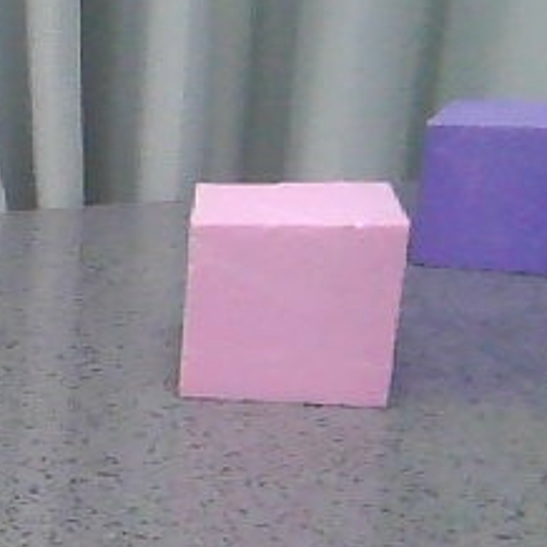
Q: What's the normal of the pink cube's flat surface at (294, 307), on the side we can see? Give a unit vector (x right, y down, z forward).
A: x=0.01, y=0.29, z=-0.96
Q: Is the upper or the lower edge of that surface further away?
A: the lower edge
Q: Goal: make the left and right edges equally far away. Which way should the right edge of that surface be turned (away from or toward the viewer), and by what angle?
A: turn it 1 deg toward the viewer
